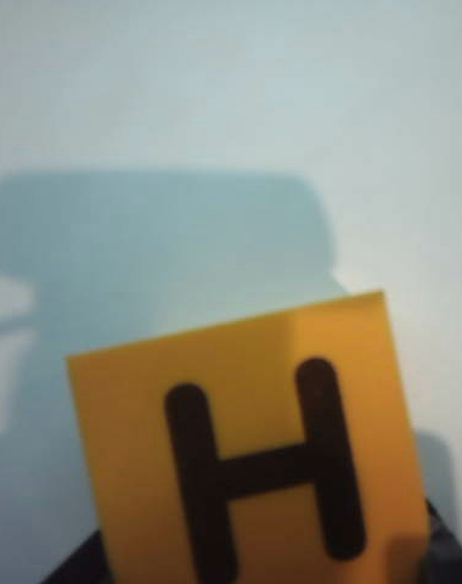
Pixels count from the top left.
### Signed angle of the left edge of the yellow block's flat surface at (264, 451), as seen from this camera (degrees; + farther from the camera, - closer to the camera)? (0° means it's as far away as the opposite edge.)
3

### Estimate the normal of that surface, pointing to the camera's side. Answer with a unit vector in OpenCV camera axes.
(-0.12, -0.04, -0.99)

